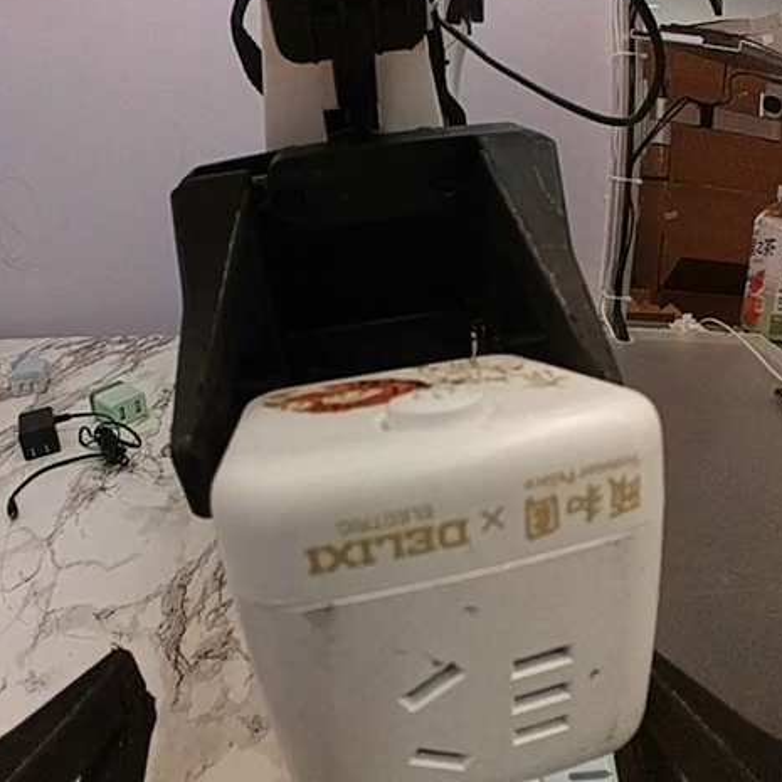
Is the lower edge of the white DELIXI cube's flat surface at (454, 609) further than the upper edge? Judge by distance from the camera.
Yes.

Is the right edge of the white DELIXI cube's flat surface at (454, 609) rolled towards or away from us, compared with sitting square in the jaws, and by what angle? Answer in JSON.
{"direction": "away", "degrees": 6}

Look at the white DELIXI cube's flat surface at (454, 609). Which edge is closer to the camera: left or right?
The left edge.

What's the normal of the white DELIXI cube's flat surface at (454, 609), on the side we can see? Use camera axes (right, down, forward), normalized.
(0.13, 0.15, -0.98)

